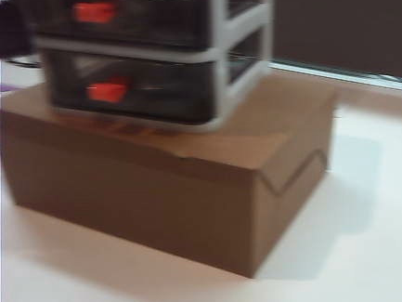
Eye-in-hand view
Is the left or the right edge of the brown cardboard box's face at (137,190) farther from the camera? the left edge
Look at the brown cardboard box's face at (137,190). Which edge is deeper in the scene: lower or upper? the lower edge
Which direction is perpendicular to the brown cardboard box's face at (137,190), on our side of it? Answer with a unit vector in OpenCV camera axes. x=-0.52, y=0.39, z=-0.76
